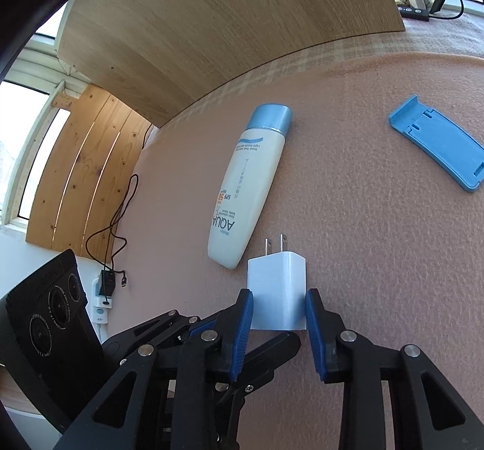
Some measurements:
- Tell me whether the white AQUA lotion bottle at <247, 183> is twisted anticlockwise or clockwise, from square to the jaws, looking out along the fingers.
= clockwise
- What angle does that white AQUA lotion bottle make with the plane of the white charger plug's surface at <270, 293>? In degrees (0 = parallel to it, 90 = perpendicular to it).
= 3°
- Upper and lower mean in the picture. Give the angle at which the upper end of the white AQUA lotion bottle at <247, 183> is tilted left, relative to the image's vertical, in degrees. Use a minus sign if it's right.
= -19
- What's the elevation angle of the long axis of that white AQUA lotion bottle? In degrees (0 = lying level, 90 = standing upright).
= 3°
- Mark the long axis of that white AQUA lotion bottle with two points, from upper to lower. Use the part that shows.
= <277, 102> and <221, 266>
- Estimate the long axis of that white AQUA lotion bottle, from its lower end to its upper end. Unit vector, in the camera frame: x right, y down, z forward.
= [0.29, -0.96, -0.01]
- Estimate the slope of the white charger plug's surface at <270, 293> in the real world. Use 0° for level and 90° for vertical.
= 0°
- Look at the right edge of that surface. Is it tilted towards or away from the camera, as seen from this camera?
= towards
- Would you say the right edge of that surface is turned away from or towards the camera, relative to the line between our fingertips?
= towards
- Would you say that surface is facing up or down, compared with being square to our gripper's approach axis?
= up
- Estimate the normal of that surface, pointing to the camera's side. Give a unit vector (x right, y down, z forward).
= [-0.67, -0.25, -0.70]
